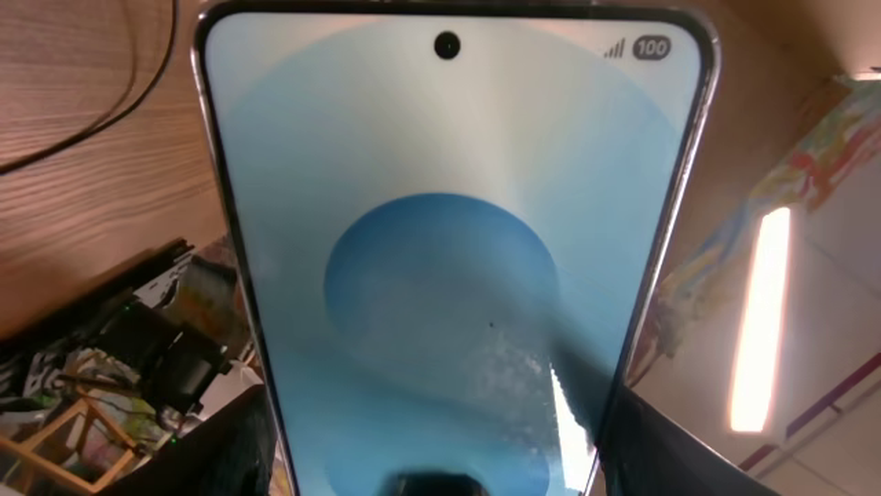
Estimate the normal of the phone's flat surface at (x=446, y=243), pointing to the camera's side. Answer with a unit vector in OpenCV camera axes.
x=-0.06, y=0.43, z=-0.90

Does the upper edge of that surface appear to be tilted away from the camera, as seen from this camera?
no

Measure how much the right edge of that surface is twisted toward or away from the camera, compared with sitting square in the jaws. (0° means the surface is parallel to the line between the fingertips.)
toward by 3°

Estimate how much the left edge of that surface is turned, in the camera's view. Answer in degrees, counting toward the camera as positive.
-3

